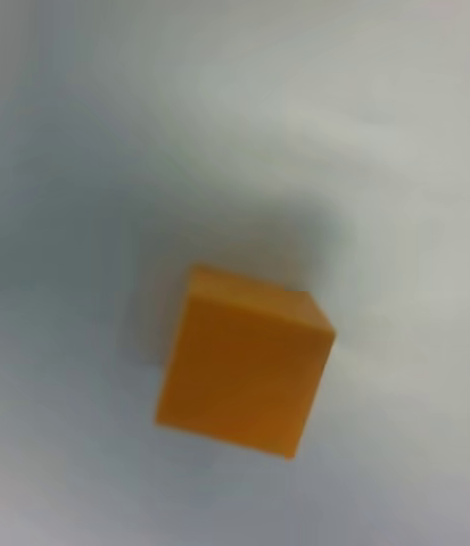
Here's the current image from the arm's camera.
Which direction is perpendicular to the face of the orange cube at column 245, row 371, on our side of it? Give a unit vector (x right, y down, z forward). (0.01, 0.24, -0.97)
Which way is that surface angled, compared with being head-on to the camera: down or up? down
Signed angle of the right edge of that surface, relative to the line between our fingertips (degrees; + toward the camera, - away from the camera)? 1
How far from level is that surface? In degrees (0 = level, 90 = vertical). 4°
